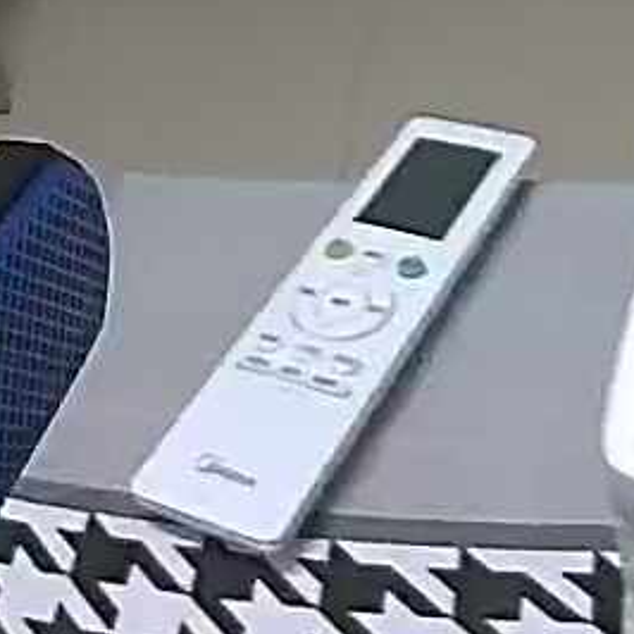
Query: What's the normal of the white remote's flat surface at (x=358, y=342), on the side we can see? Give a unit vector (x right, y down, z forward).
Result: [-0.15, -0.71, -0.69]
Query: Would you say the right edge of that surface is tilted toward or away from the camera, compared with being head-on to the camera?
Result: toward the camera
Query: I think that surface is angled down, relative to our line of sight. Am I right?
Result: no
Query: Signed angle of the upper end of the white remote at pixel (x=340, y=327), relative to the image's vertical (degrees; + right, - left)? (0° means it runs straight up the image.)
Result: 36
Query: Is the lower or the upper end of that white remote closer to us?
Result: the lower end
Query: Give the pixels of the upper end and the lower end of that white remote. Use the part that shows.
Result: (x=495, y=115) and (x=185, y=535)
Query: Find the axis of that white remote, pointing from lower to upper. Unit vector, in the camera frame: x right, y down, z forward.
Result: [0.49, -0.65, 0.58]
